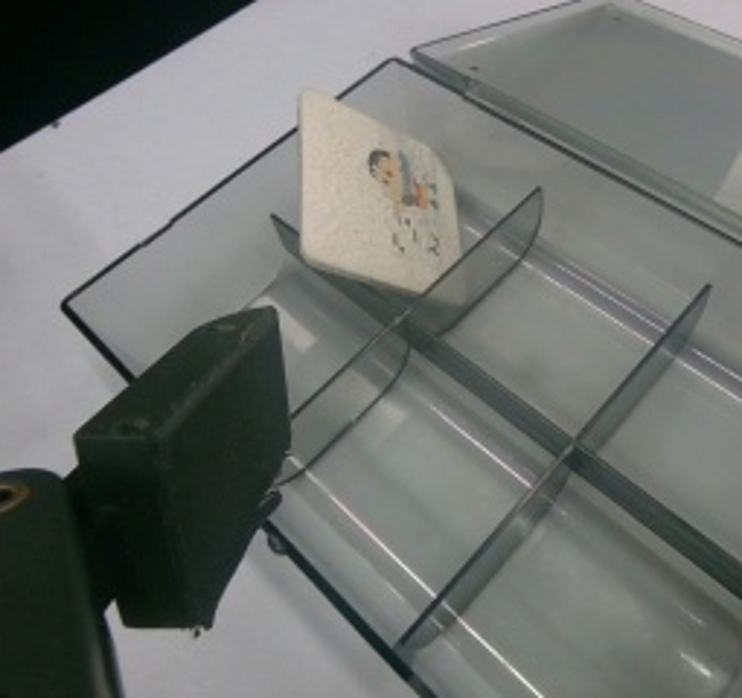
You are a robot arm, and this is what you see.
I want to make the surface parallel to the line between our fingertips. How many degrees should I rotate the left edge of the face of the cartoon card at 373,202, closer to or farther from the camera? Turn it farther from the camera by 43°.
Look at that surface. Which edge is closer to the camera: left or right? The left edge.
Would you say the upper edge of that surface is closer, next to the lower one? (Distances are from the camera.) No.
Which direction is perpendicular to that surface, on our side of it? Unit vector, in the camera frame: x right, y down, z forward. (0.57, -0.32, -0.75)
